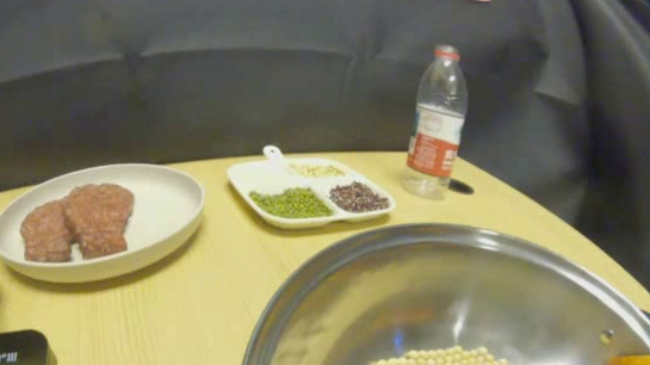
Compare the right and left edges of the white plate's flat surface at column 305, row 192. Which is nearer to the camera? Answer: The left edge.
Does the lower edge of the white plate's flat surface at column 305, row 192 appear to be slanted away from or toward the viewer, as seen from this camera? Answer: Toward the viewer.
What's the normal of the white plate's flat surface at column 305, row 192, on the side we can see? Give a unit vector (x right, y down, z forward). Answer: [0.14, -0.90, -0.42]
